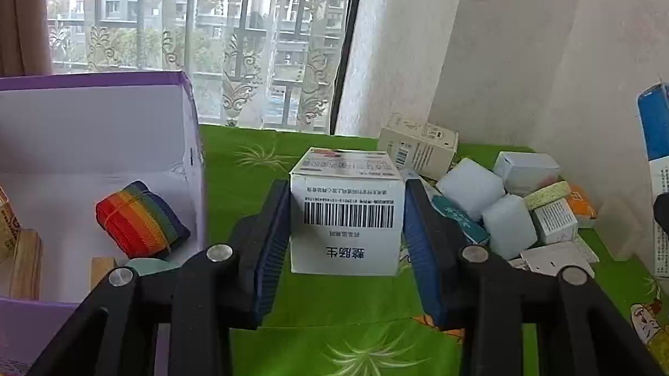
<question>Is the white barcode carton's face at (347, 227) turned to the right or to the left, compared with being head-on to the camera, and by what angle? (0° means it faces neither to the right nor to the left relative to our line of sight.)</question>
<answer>0°</answer>
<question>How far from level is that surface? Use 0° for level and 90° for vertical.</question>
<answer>69°</answer>
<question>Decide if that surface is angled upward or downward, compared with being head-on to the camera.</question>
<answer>down</answer>
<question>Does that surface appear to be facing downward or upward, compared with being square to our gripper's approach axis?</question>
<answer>up</answer>
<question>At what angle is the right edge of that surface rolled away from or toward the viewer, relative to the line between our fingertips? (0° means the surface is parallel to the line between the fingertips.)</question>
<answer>1° toward</answer>
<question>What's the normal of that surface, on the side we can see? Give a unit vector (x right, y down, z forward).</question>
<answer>[-0.04, 0.30, -0.95]</answer>
